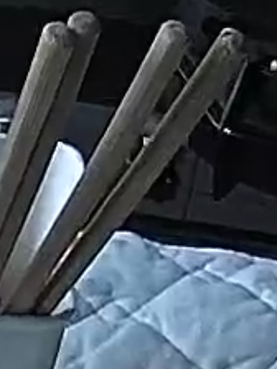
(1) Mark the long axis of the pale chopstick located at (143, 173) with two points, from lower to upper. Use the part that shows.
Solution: (38, 310) and (242, 33)
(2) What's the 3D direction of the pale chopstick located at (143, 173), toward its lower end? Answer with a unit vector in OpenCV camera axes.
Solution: x=-0.42, y=0.54, z=0.73
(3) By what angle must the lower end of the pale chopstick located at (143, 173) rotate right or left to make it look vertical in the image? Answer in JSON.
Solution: {"turn": "right", "degrees": 36}
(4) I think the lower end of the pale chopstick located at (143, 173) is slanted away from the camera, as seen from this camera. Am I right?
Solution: yes
